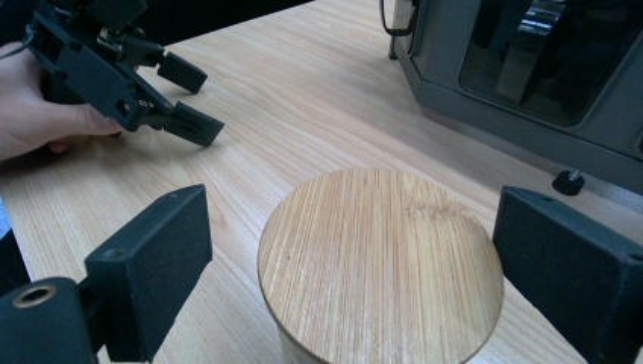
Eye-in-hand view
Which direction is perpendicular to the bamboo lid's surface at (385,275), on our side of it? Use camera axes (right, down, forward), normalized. (0.00, -0.71, -0.70)
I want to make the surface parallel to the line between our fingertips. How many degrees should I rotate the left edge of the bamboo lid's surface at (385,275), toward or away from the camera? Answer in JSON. {"turn": "toward", "degrees": 1}
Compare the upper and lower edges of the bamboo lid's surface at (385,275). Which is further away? Upper.
